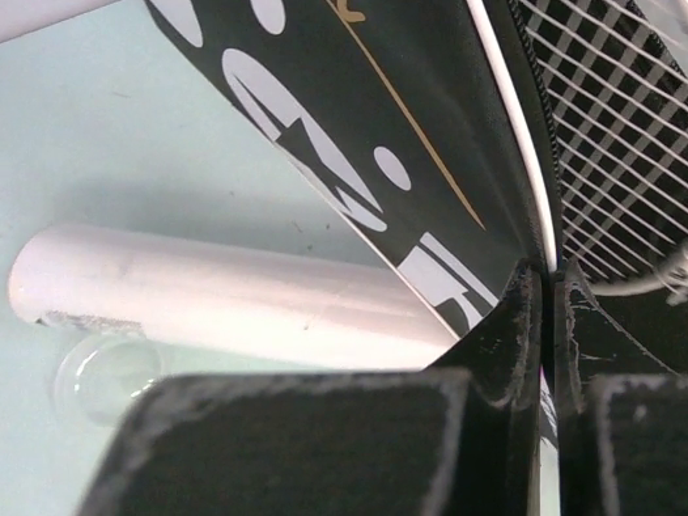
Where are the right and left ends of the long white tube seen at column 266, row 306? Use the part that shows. column 455, row 338 and column 14, row 266
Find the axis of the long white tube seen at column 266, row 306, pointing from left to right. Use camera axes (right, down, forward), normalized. (0.94, 0.18, -0.28)
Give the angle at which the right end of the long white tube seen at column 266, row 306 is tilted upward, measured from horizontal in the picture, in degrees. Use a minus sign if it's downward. -9
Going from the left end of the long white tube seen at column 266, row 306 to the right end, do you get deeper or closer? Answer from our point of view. closer
